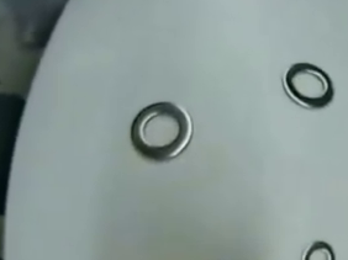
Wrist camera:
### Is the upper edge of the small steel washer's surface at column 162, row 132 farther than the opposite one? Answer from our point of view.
Yes

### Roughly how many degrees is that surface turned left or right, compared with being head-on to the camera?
12° left

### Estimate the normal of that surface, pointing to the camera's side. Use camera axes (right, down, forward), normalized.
[-0.15, -0.43, -0.89]

